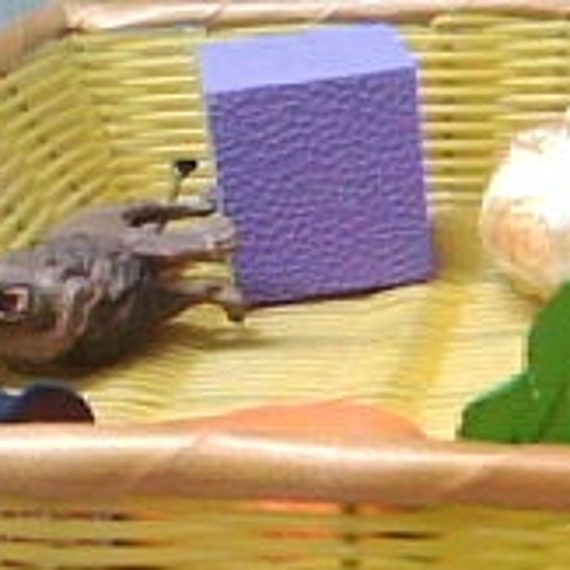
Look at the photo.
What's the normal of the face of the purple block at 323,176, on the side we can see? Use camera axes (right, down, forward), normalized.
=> x=0.12, y=0.31, z=-0.94
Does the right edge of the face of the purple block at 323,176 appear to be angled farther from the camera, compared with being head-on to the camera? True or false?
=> true
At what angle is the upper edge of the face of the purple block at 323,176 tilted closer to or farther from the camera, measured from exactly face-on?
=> 15 degrees closer
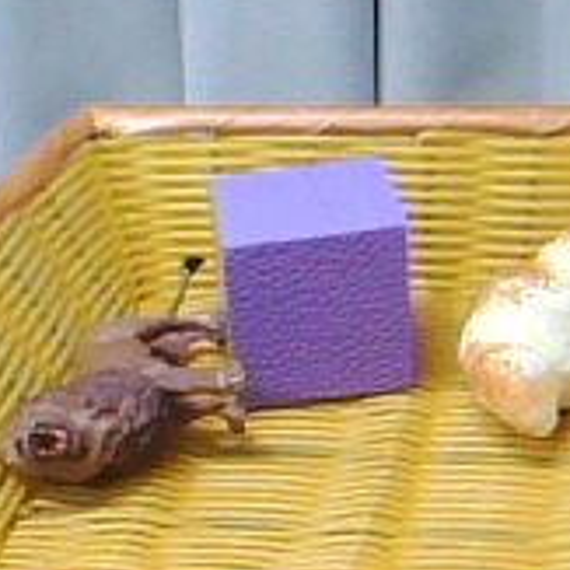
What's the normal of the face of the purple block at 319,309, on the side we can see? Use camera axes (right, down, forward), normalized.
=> x=0.15, y=0.43, z=-0.89
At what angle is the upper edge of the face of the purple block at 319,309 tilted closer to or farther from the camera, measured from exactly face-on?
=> 27 degrees closer
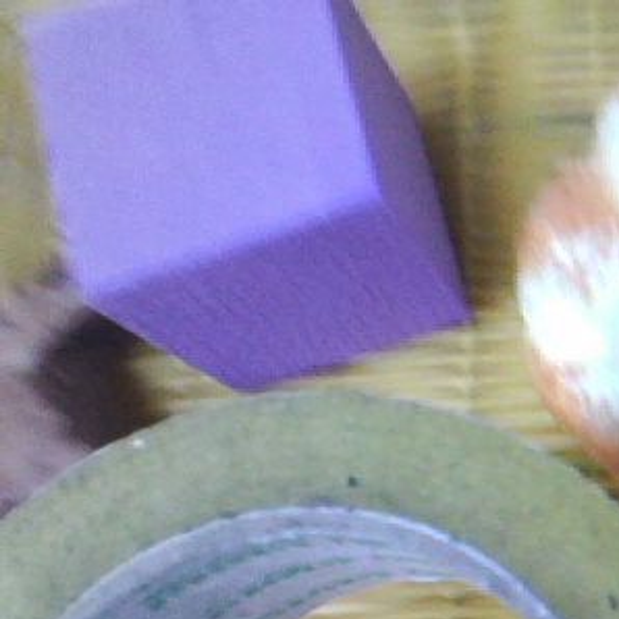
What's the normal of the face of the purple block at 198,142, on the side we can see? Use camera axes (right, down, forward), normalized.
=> x=-0.41, y=-0.32, z=-0.86
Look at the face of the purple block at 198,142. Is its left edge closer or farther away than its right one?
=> farther away
